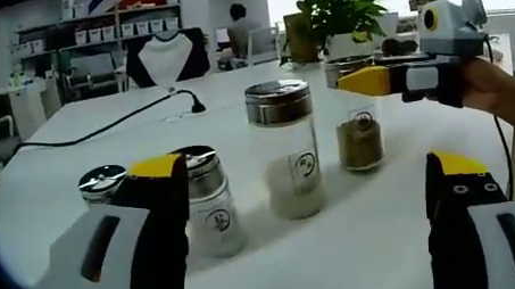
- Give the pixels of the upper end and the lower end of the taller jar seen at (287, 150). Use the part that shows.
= (276, 80) and (301, 218)
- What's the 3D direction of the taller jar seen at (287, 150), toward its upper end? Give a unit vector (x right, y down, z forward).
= (-0.18, -0.90, -0.40)
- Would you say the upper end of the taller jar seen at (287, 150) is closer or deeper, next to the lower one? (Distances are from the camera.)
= Closer
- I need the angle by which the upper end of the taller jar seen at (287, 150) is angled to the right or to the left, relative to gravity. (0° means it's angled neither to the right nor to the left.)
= 0 degrees
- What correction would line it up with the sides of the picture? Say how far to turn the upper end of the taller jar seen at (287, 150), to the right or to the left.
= Turn it 10 degrees to the right
